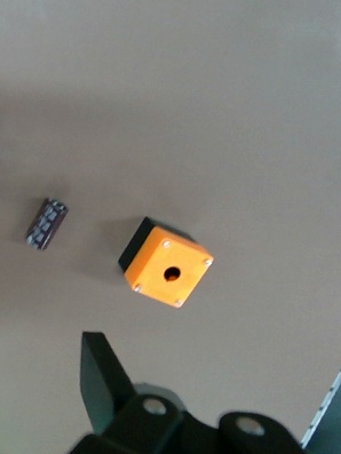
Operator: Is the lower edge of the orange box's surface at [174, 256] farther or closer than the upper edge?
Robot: farther
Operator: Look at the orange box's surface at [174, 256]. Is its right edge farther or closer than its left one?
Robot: farther
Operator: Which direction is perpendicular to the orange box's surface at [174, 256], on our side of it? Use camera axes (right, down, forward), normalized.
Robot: (0.37, 0.41, -0.84)
